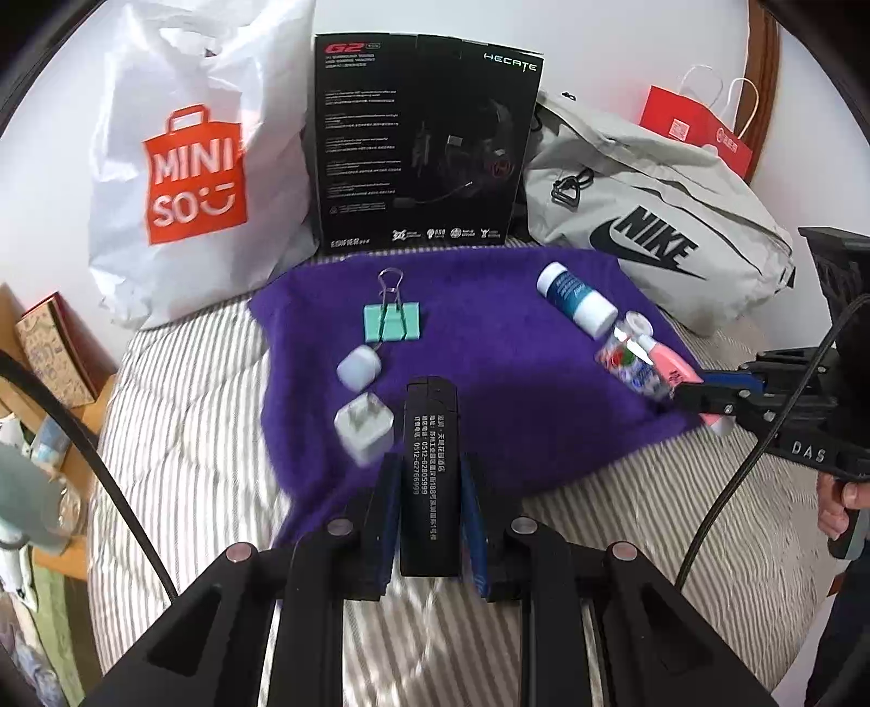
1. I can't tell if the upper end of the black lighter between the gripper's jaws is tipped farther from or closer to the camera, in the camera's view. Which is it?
farther from the camera
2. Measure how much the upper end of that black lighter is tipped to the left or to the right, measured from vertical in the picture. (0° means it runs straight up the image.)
1 degree to the left
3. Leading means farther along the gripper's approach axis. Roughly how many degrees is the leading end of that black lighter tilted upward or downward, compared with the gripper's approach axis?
45 degrees upward
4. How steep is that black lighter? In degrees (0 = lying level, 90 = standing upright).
7 degrees
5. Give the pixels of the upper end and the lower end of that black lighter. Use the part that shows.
(429, 377) and (432, 577)
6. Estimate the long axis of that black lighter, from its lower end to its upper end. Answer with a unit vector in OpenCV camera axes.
(-0.02, -0.83, 0.56)
